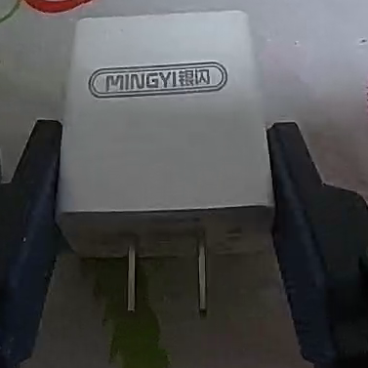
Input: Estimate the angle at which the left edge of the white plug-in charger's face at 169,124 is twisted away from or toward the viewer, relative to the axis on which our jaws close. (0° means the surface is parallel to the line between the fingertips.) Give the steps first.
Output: Normal (right, down, forward): x=-0.04, y=-0.41, z=-0.91
Line between the fingertips: x=1.00, y=0.00, z=0.03
Result: 4° away from the viewer.
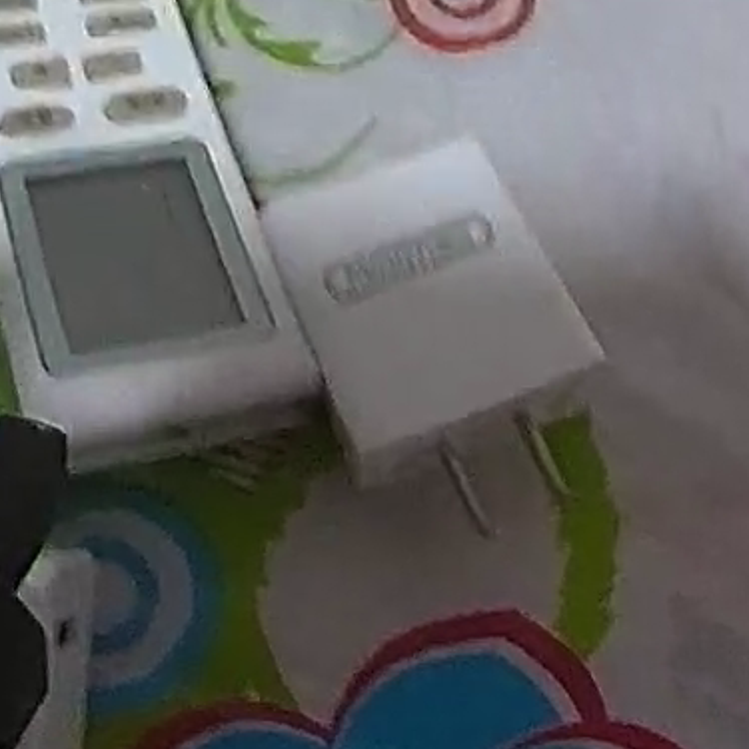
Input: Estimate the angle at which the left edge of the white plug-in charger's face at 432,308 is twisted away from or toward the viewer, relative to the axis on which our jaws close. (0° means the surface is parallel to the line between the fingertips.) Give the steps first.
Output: Normal (right, down, forward): x=-0.01, y=-0.34, z=-0.94
Line between the fingertips: x=1.00, y=0.00, z=0.01
Result: 1° away from the viewer.
